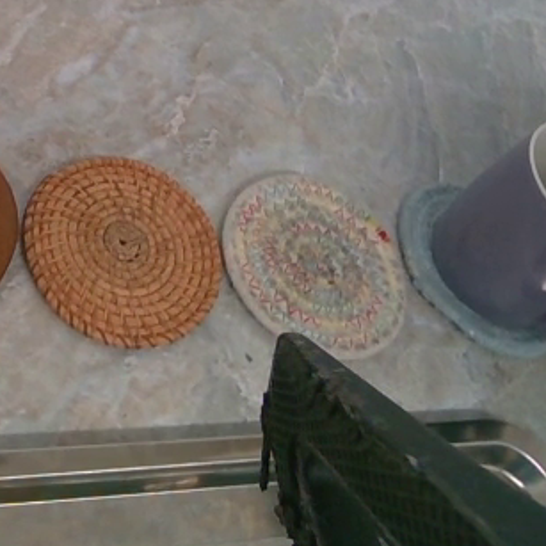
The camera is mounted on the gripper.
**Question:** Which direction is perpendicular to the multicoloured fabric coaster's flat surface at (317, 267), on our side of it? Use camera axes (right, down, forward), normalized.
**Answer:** (0.46, -0.41, -0.79)

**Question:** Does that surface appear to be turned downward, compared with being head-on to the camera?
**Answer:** No.

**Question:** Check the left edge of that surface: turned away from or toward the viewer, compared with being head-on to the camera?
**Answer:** Toward the viewer.

